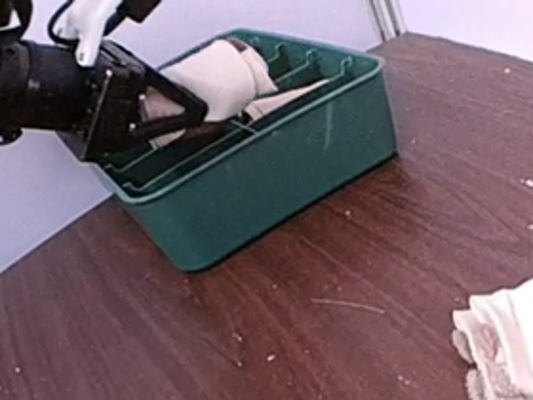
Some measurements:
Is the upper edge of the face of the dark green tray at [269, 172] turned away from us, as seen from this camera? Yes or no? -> No.
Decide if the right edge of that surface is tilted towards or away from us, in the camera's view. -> Away.
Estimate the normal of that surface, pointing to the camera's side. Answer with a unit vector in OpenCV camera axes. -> [0.50, 0.40, -0.77]
